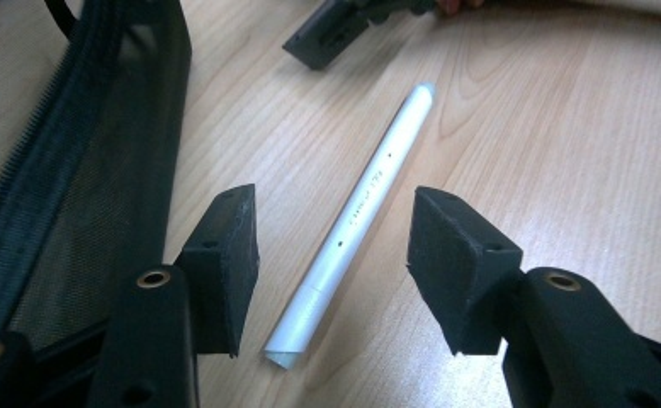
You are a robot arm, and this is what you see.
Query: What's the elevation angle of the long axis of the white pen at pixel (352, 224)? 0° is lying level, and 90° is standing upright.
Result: 1 deg
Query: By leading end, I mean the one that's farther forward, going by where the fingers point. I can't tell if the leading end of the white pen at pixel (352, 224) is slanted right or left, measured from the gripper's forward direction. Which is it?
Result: Right
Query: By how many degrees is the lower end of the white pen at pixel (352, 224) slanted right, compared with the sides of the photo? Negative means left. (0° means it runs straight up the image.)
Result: -29
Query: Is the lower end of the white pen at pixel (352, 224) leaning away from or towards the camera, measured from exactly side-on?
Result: Towards
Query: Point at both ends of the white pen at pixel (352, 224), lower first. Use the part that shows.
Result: (276, 363) and (429, 83)
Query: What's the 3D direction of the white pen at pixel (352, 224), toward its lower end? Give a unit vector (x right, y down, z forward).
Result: [-0.45, 0.76, -0.46]
